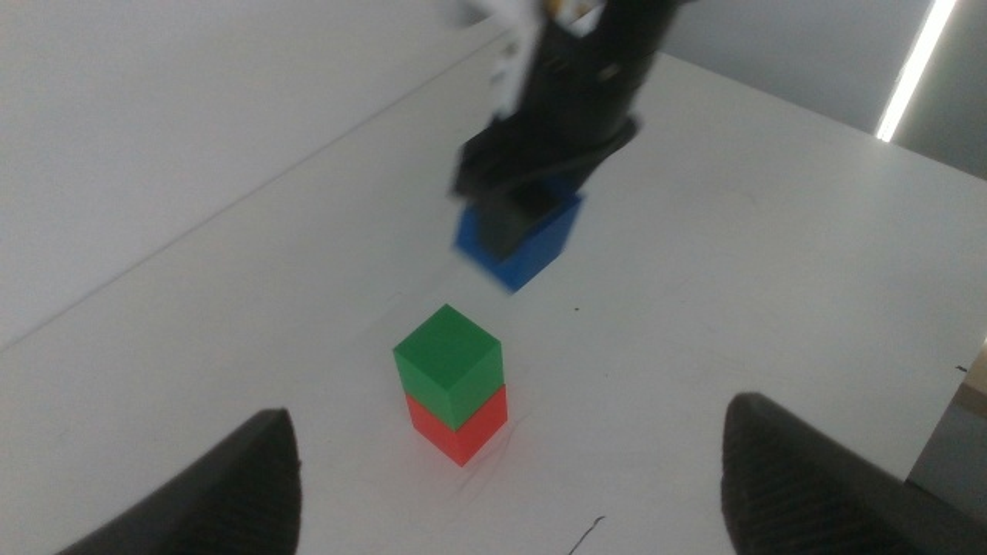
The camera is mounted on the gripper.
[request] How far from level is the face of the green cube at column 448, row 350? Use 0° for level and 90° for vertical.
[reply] 5°
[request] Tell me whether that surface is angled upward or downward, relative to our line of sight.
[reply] upward
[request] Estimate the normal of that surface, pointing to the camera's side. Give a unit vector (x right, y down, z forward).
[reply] x=-0.04, y=-0.61, z=-0.79
